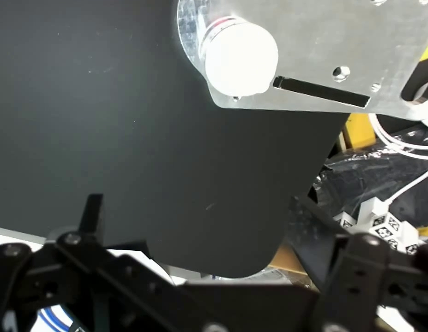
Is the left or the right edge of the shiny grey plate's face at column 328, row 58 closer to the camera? left
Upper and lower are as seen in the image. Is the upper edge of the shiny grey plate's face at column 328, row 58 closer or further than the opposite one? closer
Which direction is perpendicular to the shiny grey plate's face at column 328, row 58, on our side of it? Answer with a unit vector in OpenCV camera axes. x=0.10, y=0.47, z=-0.88
